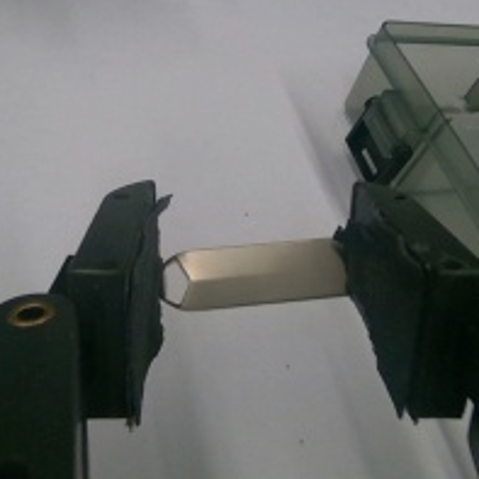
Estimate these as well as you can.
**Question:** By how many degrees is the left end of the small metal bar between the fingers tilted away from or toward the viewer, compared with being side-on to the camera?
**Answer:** toward by 15 degrees

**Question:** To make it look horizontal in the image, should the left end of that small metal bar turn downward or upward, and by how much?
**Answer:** turn it up by 5 degrees

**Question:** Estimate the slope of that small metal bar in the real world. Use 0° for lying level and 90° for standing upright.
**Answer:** 4 degrees

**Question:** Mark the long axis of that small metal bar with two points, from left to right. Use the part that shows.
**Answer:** column 162, row 282 and column 344, row 266

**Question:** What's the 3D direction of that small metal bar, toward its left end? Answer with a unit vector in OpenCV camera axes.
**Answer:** [-0.97, 0.07, -0.24]

